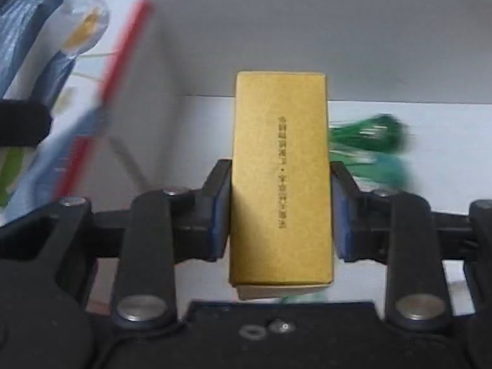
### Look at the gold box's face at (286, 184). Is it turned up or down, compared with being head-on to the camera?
Up.

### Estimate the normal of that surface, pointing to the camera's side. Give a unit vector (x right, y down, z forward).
(-0.06, -0.32, -0.94)

